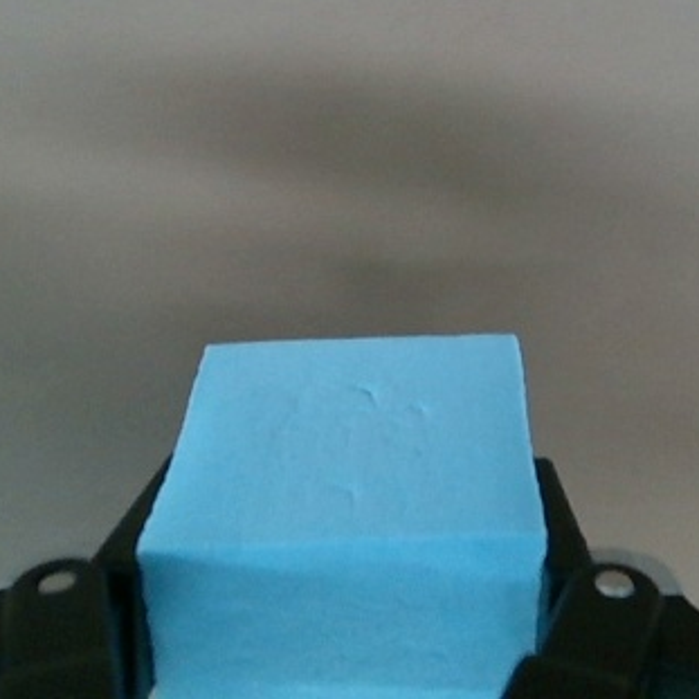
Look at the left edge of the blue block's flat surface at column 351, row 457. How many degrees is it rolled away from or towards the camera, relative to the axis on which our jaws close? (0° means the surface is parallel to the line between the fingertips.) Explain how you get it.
Normal (right, down, forward): [-0.06, -0.82, -0.57]
Line between the fingertips: [1.00, -0.01, -0.08]
Result: 0 degrees
